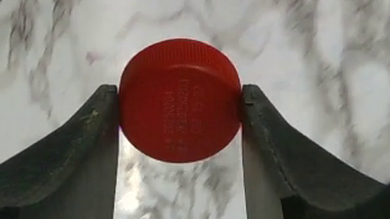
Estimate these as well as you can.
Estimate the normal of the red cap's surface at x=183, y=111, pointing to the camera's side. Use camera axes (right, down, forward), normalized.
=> [0.07, 0.56, -0.83]
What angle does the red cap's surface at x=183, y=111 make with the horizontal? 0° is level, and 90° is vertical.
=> 24°
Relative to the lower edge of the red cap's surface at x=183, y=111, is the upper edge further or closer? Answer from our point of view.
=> closer
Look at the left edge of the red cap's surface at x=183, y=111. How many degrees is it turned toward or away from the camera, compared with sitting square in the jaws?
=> 5° toward the camera
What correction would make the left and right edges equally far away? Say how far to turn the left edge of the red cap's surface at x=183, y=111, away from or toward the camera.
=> turn it 4° away from the camera
